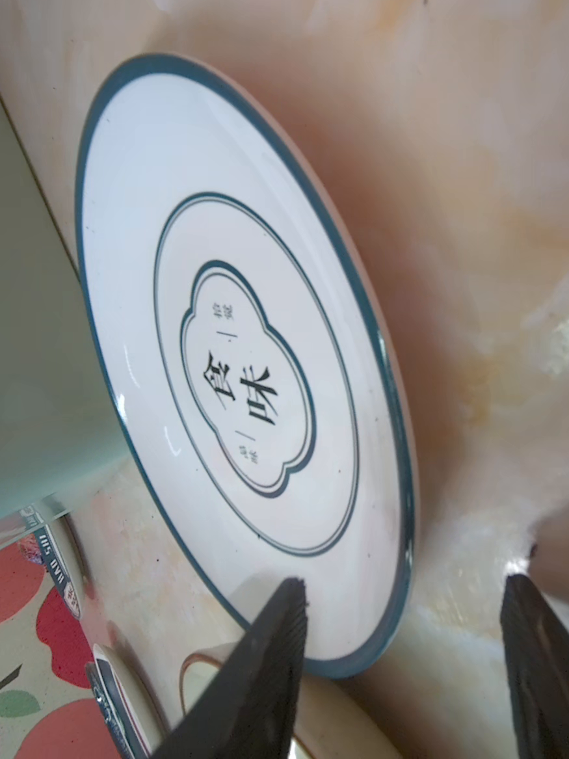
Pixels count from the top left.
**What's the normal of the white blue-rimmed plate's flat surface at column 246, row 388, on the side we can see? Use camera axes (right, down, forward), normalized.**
[-0.79, 0.31, -0.53]

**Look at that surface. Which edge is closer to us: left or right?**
right

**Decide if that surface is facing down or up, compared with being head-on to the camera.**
down

